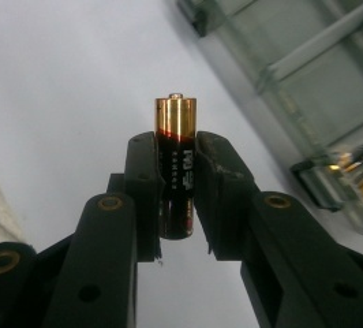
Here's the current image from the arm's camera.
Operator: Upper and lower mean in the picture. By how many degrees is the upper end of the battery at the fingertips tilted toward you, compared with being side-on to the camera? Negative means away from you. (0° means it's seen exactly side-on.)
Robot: 10
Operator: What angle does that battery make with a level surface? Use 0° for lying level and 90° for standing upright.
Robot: 12°
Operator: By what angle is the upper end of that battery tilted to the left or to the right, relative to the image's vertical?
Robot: 2° left
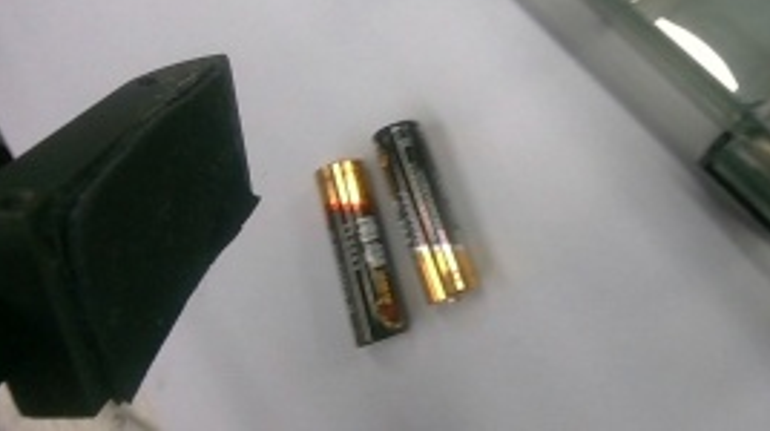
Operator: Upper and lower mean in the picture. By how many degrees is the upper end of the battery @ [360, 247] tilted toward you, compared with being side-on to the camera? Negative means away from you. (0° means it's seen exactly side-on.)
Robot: -9
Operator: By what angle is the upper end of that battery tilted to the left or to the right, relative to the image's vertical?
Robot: 13° left
